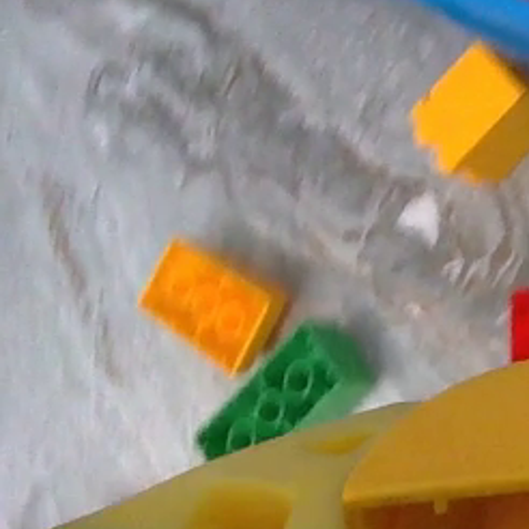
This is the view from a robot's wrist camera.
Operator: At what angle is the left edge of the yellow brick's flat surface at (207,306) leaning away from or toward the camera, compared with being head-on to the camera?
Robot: 48° away from the camera
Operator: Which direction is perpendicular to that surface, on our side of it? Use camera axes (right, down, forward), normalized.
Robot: [-0.71, -0.08, -0.70]
